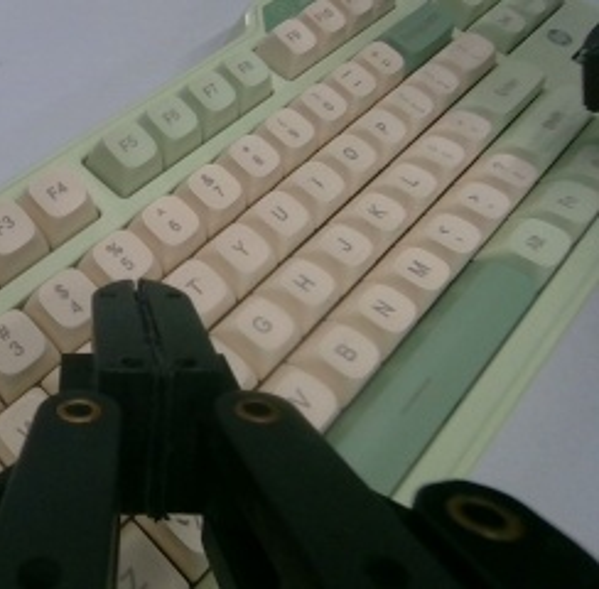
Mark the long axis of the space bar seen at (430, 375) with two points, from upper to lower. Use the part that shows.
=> (513, 266) and (354, 474)
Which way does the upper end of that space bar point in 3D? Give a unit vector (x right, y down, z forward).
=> x=0.53, y=-0.57, z=0.62
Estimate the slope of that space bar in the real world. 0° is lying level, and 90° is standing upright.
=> 1°
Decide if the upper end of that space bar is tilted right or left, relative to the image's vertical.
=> right
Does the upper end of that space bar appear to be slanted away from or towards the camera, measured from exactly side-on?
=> away
